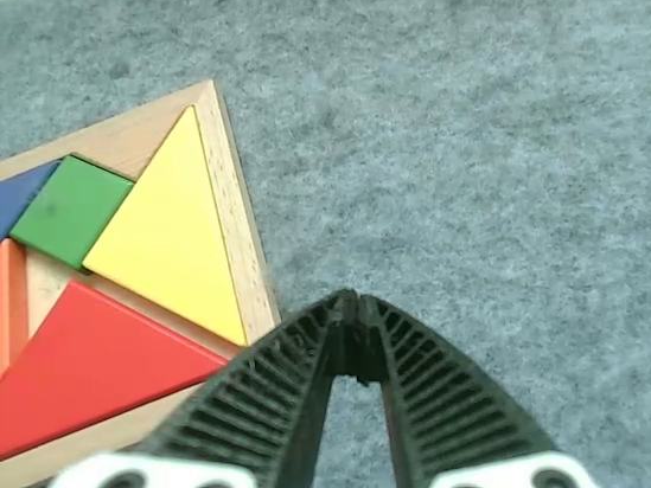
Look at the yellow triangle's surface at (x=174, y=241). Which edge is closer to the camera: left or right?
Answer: right
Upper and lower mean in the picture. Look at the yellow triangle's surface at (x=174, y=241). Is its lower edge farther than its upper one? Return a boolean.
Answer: false
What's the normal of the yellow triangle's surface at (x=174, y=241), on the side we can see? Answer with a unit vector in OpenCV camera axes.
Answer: x=-0.26, y=-0.34, z=-0.90
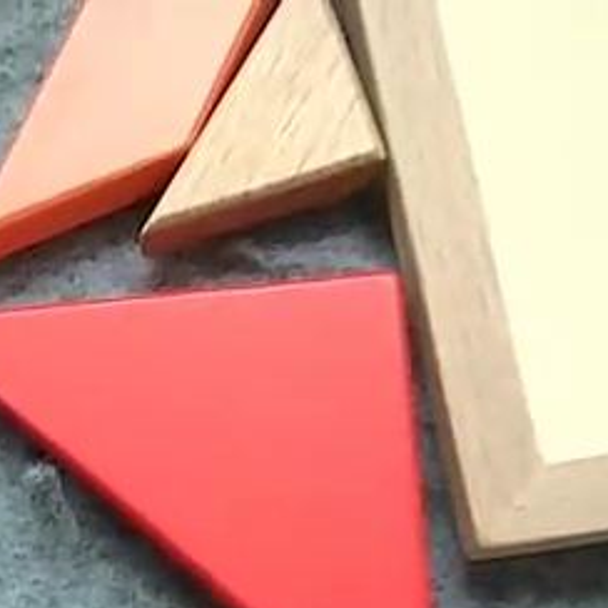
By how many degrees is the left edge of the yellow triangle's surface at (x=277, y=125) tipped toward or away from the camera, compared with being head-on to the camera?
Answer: 1° toward
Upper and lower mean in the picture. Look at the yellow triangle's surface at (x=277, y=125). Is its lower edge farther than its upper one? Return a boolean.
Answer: false
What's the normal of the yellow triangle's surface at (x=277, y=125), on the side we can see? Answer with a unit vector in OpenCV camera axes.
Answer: x=0.05, y=-0.42, z=-0.90
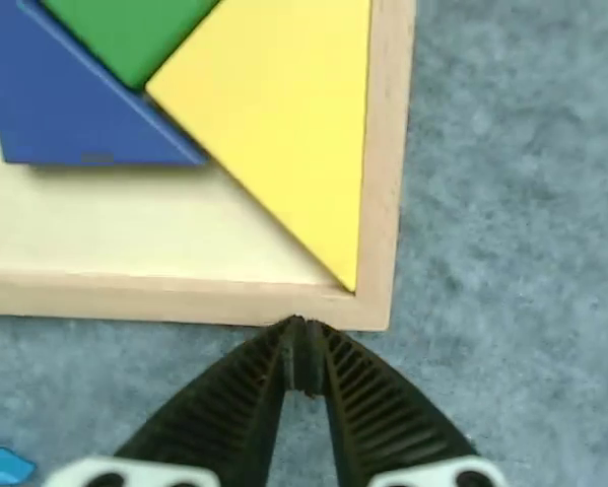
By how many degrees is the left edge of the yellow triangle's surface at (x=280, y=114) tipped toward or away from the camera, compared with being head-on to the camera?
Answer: 7° away
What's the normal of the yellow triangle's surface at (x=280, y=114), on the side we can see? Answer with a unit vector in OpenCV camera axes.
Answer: x=-0.07, y=0.34, z=-0.94
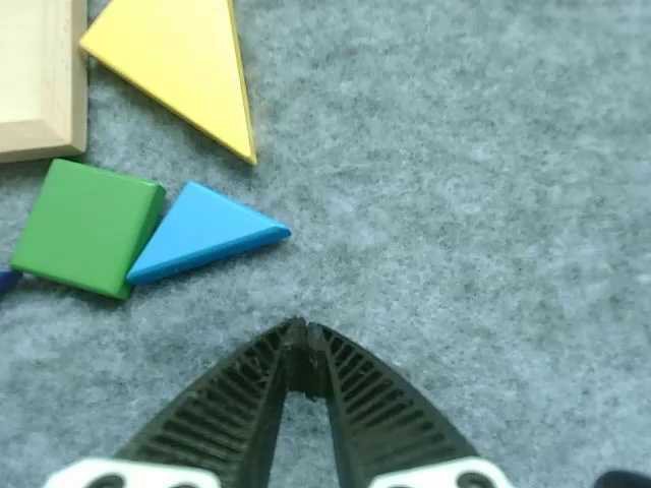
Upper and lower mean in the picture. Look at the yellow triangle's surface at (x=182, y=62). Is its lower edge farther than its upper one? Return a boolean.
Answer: false
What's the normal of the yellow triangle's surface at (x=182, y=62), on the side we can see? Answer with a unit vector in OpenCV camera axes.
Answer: x=-0.06, y=-0.15, z=-0.99
